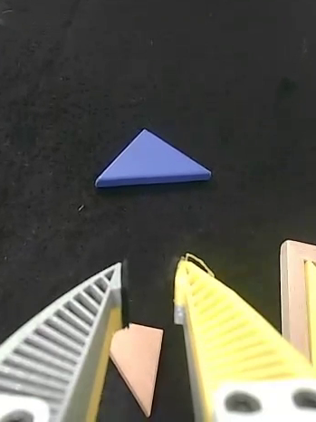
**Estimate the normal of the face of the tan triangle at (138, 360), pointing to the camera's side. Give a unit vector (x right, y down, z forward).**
x=0.10, y=-0.47, z=-0.88

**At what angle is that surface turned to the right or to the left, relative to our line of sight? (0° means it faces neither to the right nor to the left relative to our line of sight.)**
Right by 3°.

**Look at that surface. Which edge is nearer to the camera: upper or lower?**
Lower.

